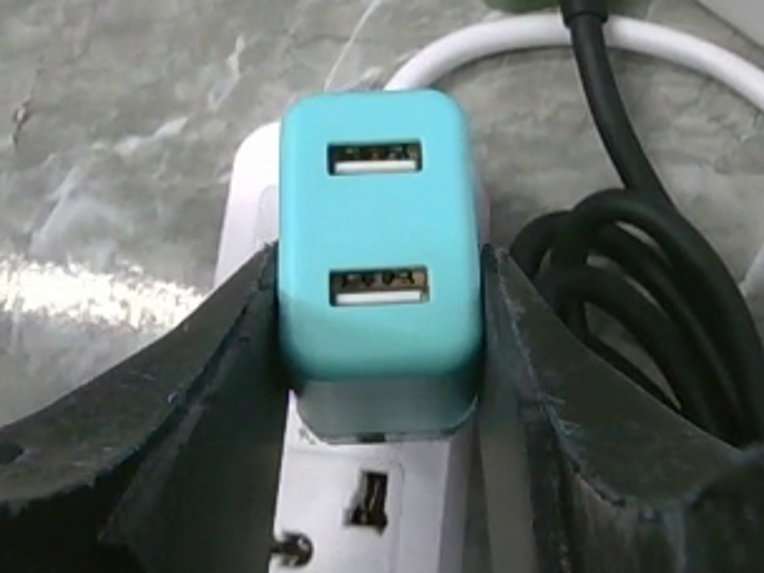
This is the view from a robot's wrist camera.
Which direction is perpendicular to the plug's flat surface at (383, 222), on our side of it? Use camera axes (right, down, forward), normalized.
[-0.01, -0.21, -0.98]
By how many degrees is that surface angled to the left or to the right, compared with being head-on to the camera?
1° left
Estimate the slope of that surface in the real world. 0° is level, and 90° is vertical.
11°
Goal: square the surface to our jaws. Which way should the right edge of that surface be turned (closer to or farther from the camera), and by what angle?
turn it 2° closer to the camera
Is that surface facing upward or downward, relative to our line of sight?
up
